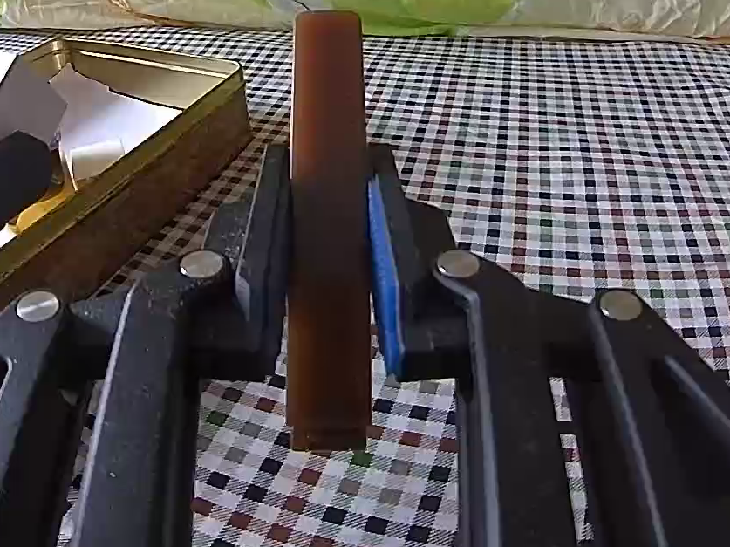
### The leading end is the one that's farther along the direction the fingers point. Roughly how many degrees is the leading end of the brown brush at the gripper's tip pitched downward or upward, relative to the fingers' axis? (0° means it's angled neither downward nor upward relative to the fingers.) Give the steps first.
Ends: upper <328, 12>; lower <329, 451>
Axis, lower to upper (right, down, forward): (-0.03, -0.99, 0.10)
Fingers: (-0.07, -0.67, 0.74)
Result: 42° up

